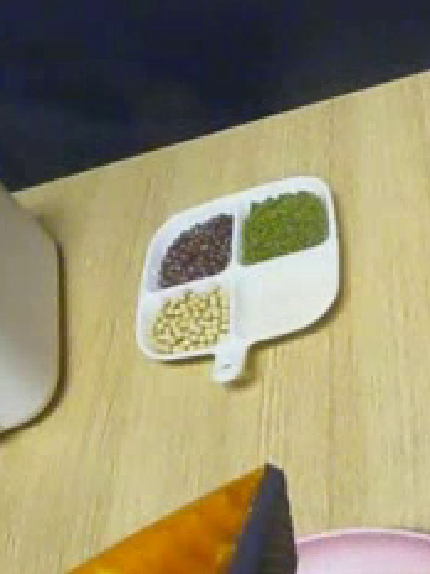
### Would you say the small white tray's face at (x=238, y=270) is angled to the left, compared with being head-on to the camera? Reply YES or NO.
YES

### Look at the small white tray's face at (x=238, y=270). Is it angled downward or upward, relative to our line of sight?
Up.

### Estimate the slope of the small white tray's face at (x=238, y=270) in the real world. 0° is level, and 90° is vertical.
2°.

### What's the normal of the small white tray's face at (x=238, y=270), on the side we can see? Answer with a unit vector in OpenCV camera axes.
[-0.46, -0.54, -0.70]

